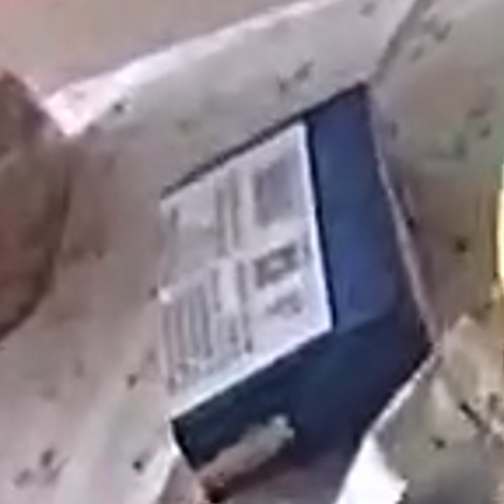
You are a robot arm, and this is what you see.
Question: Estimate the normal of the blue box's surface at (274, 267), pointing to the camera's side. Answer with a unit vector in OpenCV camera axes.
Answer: (-0.45, -0.72, -0.53)

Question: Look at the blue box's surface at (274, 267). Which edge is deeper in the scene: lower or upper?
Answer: the upper edge

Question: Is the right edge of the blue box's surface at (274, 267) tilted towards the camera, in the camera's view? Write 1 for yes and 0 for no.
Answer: 1

